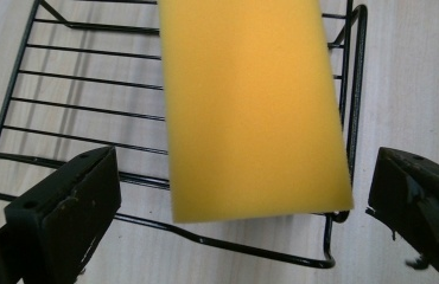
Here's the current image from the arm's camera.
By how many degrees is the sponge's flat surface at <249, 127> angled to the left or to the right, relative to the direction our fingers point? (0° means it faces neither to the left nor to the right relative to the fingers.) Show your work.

Normal (right, down, forward): (-0.08, -0.15, -0.99)
Fingers: (0.00, -0.30, 0.95)
Result: To the left by 5°.

